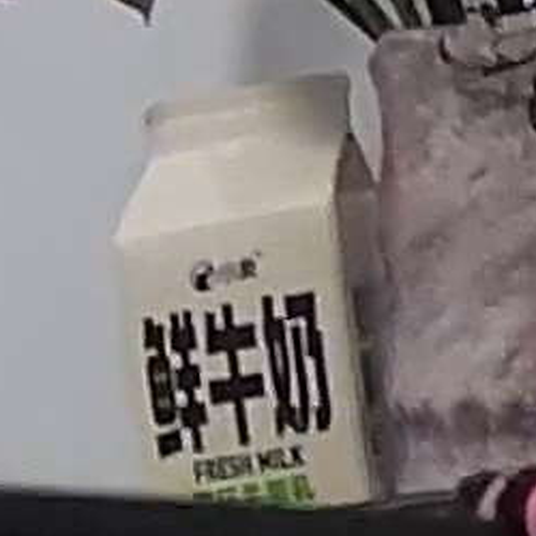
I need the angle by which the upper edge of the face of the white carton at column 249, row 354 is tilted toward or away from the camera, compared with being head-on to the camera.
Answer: toward the camera by 5 deg
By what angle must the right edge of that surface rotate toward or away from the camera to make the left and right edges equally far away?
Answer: turn it away from the camera by 16 deg
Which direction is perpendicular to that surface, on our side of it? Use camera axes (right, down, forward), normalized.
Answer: (-0.27, 0.02, -0.96)
